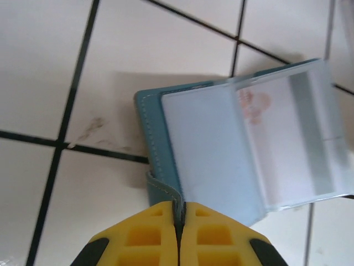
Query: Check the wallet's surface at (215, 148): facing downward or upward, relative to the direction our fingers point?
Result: Upward.
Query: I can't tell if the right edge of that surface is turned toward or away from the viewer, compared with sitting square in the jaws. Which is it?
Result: Away from the viewer.
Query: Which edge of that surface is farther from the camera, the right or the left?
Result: The right edge.
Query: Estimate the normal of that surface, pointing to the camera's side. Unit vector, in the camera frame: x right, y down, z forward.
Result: x=0.50, y=-0.03, z=-0.87
